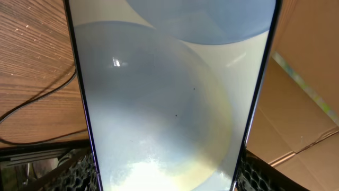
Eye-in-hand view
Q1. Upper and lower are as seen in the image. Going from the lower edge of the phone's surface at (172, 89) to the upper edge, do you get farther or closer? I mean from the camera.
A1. closer

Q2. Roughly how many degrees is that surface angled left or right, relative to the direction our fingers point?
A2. 1 degree left

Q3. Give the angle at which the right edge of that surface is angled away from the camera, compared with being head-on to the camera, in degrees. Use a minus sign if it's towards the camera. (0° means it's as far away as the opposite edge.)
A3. 0

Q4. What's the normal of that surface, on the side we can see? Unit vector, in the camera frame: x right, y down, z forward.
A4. [-0.03, 0.36, -0.93]

